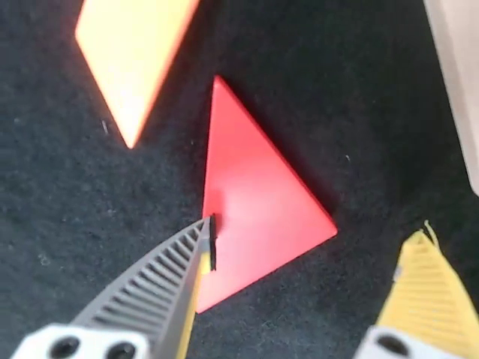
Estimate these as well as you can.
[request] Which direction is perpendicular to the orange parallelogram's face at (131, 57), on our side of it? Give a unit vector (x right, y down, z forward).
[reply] (-0.05, 0.47, -0.88)
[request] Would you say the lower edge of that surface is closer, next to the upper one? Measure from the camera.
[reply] no
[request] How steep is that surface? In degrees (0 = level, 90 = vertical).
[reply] 3 deg
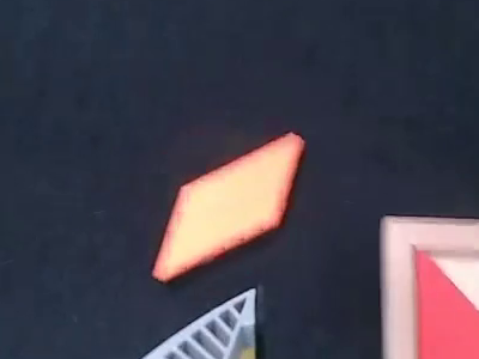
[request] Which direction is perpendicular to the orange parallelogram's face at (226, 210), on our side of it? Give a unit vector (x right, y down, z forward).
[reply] (-0.02, -0.26, -0.97)
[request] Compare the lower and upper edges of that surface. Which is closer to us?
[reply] lower
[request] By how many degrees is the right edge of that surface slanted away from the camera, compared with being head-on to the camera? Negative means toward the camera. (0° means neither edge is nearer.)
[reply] -3
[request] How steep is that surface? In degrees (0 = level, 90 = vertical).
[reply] 1 deg
